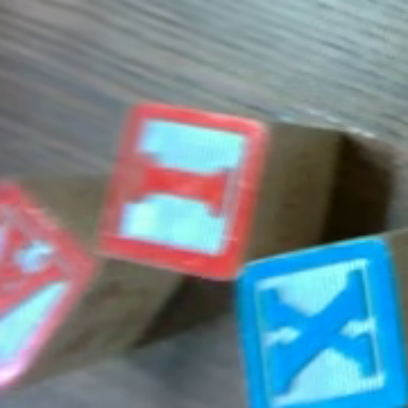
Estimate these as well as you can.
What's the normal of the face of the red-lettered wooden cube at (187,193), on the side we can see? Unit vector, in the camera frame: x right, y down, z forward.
x=-0.58, y=0.01, z=-0.82
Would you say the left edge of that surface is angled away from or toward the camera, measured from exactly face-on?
away
